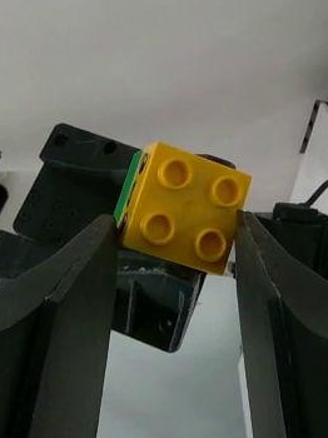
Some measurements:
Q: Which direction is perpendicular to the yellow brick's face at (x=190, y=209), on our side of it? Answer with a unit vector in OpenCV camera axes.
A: (0.07, 0.05, -1.00)
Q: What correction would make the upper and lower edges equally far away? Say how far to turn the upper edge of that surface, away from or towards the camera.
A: Turn it away from the camera by 2°
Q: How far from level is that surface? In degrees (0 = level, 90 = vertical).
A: 88°
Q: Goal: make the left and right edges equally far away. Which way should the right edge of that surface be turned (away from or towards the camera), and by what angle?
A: Turn it towards the camera by 7°
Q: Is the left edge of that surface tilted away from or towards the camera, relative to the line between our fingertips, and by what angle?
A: Towards by 8°
